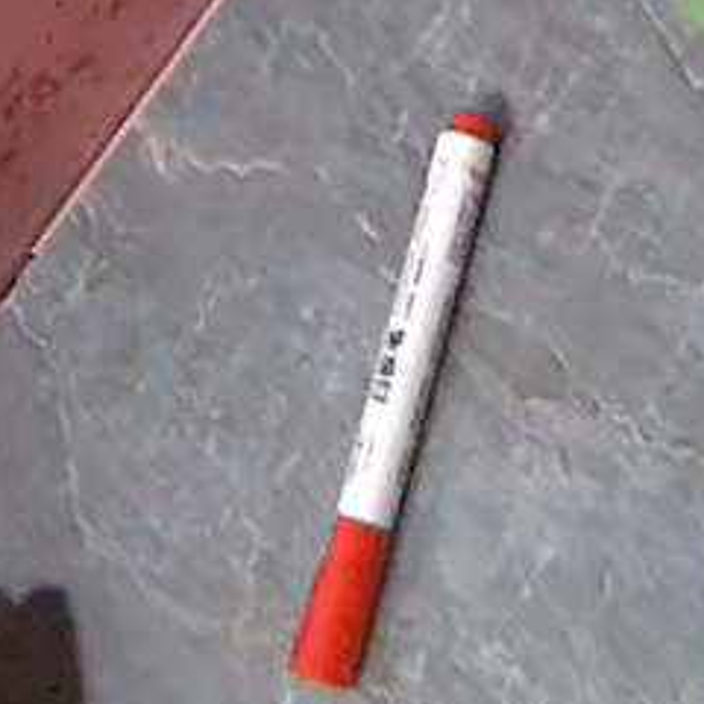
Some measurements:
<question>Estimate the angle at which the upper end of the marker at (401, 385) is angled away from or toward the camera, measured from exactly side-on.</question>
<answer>6 degrees away.</answer>
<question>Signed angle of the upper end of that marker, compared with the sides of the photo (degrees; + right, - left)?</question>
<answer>15</answer>
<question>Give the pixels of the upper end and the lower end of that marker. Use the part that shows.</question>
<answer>(475, 108) and (320, 688)</answer>
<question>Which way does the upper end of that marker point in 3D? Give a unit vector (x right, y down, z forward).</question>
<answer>x=0.29, y=-0.95, z=0.10</answer>
